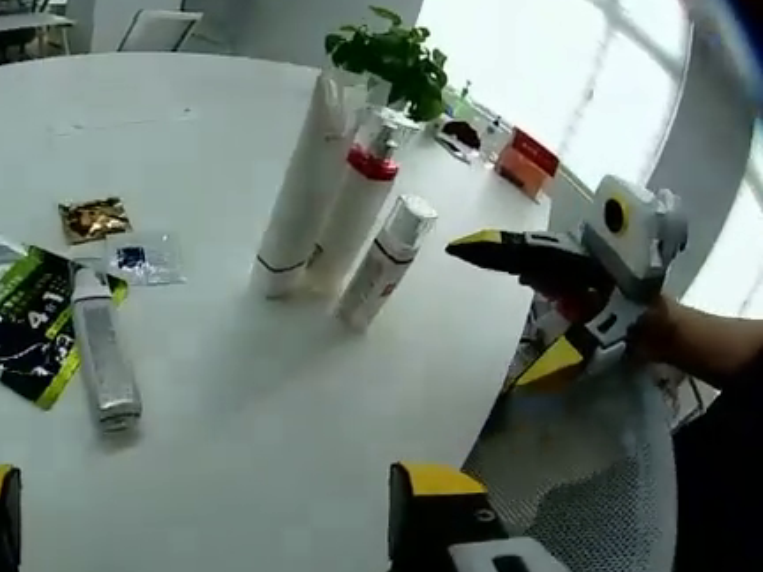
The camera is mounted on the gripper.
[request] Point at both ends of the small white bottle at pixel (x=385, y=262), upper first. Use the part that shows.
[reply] (x=421, y=199) and (x=346, y=324)
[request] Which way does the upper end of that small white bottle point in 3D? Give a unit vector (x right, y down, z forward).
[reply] [0.48, -0.72, -0.49]
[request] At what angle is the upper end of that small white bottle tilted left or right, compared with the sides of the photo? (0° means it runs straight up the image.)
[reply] 31 degrees right
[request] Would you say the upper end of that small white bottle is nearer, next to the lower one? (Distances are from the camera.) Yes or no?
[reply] yes
